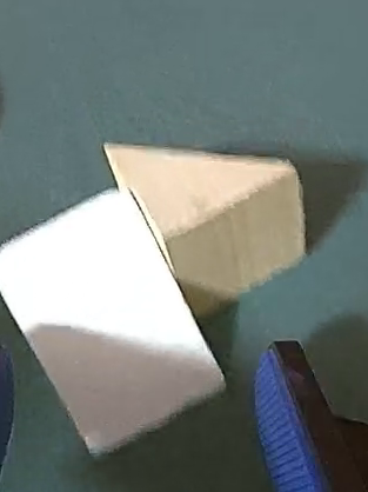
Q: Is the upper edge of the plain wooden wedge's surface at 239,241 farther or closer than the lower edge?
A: closer
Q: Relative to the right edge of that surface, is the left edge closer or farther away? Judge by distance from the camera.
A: closer
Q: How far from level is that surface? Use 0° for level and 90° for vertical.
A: 90°
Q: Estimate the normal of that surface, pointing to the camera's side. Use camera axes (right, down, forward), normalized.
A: x=0.42, y=0.69, z=-0.59
